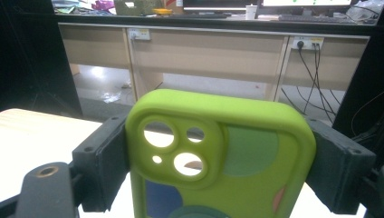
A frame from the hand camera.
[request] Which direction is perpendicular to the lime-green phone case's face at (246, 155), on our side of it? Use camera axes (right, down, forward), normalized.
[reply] (-0.11, 0.32, -0.94)
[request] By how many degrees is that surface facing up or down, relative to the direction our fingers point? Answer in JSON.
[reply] {"direction": "down", "degrees": 1}
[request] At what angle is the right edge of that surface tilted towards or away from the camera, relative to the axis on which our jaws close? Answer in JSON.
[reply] {"direction": "towards", "degrees": 7}
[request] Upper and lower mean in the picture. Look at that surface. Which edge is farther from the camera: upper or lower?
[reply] Lower
